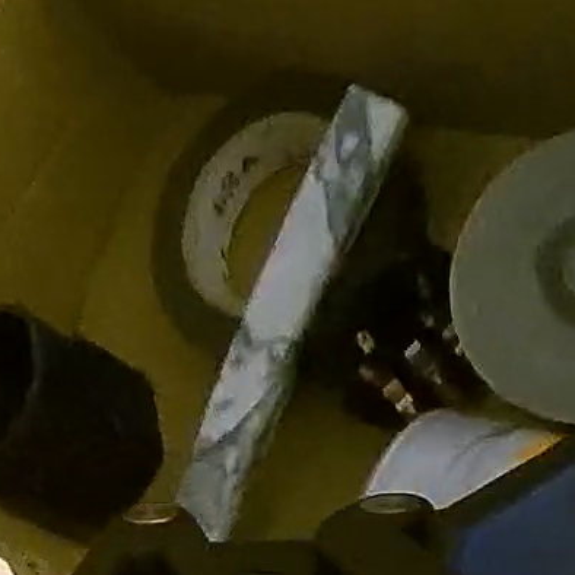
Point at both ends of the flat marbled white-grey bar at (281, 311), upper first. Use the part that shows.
(384, 96) and (196, 532)
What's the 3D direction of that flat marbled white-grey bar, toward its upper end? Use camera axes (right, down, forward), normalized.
(0.43, -0.88, -0.19)
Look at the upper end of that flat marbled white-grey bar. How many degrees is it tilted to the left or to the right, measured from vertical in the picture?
Right by 23°
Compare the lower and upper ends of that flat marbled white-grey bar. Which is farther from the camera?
Lower
